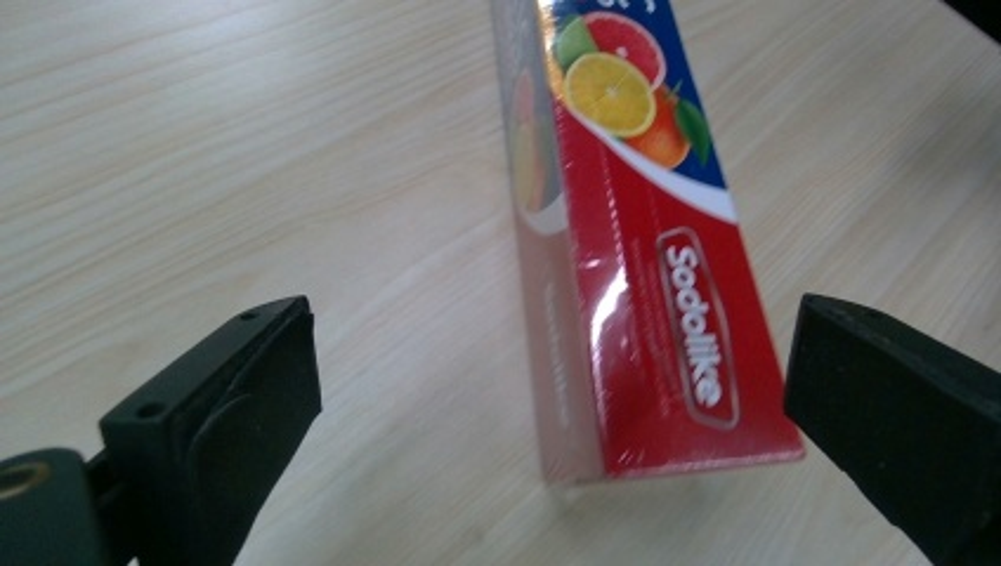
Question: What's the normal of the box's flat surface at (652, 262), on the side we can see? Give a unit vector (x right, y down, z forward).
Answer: (0.13, -0.34, -0.93)

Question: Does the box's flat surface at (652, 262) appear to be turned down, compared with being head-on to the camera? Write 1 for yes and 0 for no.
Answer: 0

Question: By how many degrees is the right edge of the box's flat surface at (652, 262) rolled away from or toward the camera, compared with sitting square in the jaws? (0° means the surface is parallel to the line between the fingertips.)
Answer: Away by 7°

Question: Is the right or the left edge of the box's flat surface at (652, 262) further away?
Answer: Right

